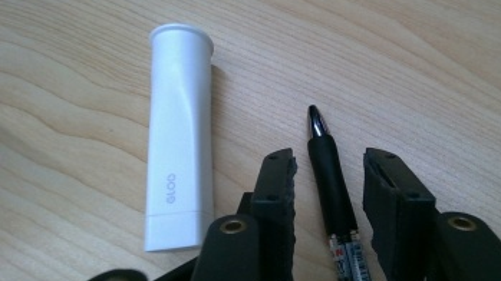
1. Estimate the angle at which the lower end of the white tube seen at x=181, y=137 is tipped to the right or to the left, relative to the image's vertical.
0 degrees
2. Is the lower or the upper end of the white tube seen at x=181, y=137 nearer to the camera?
lower
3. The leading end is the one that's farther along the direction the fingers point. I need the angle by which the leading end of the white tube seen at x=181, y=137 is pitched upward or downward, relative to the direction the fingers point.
54 degrees up
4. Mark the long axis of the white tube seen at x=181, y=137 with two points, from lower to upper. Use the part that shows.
x=181, y=248 and x=182, y=24
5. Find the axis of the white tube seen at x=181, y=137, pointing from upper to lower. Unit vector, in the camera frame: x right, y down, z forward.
x=0.06, y=0.93, z=-0.36
